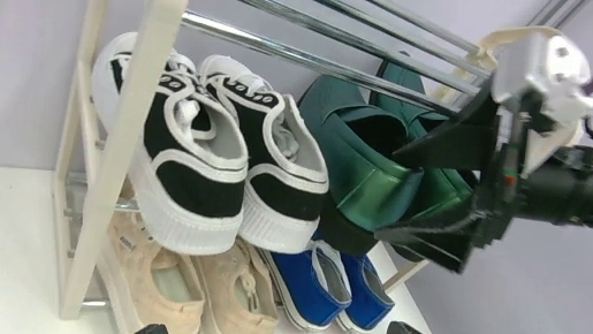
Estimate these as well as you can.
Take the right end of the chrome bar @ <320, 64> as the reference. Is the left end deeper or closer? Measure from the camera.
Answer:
Closer.
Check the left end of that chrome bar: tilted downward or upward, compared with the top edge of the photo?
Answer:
Up.
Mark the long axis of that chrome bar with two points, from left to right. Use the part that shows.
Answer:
<182, 17> and <455, 112>
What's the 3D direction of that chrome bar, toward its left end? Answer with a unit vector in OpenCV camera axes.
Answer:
(-0.81, -0.15, -0.57)
